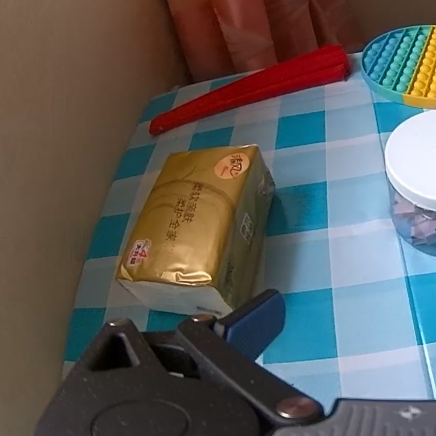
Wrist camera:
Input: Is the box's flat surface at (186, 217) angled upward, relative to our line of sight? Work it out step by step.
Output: Normal (right, down, forward): [-0.38, -0.59, -0.71]
Result: yes
